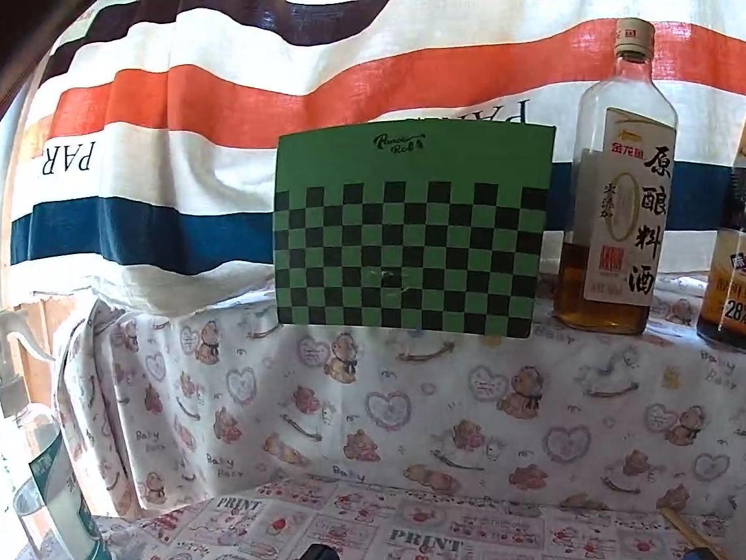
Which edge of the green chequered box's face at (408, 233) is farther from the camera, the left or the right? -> the left edge
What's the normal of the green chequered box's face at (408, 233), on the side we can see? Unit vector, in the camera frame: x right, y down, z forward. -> [-0.34, 0.18, -0.92]
